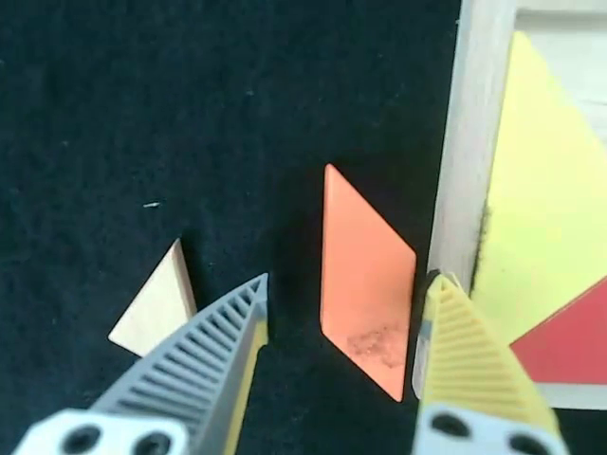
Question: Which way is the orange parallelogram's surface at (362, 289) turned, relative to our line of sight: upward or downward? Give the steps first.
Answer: Normal (right, down, forward): x=0.01, y=0.29, z=-0.96
Result: Down

